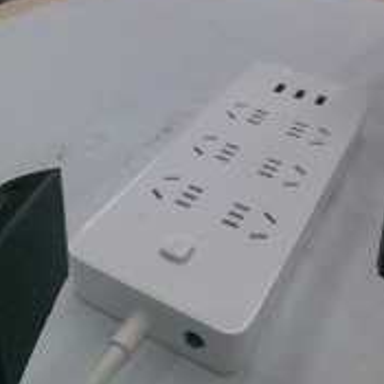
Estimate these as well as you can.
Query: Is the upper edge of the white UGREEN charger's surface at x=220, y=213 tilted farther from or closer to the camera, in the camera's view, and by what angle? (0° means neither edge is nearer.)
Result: 46° farther.
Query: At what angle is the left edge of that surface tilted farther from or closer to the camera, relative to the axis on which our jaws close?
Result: 2° closer.
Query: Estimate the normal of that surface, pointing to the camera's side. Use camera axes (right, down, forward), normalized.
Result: [0.05, -0.75, -0.66]
